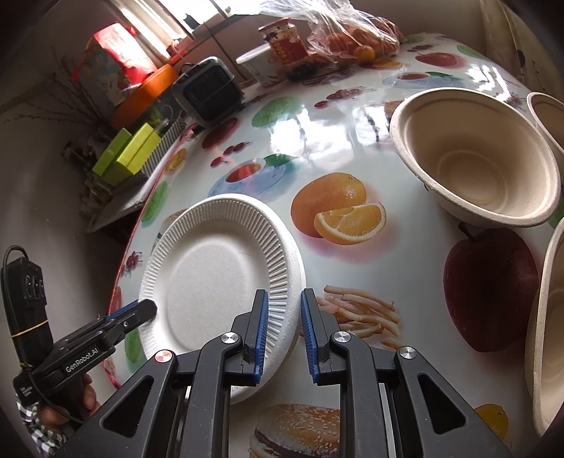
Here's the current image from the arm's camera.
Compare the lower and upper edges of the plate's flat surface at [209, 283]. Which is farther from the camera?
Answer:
The upper edge.
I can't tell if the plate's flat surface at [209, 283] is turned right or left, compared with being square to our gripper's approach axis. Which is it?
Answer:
Left.
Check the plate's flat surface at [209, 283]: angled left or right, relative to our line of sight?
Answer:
Left.
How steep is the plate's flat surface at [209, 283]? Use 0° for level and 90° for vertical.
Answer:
6°.
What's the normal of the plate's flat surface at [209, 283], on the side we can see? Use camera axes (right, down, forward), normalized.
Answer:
[-0.42, -0.41, -0.81]
